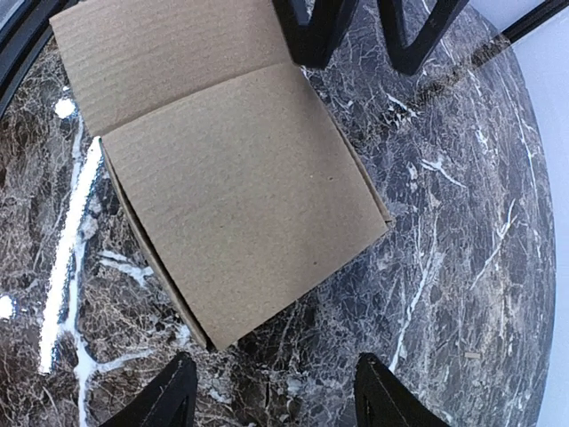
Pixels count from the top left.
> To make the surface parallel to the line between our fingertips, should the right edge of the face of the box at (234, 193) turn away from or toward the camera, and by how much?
Turn it 20° toward the camera.
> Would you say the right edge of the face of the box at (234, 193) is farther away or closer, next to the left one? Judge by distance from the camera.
Farther away.
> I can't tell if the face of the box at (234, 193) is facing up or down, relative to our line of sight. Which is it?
Up.
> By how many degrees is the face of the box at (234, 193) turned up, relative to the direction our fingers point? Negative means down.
31
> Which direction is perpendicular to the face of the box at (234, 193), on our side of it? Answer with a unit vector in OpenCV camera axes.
[0.36, -0.10, -0.93]
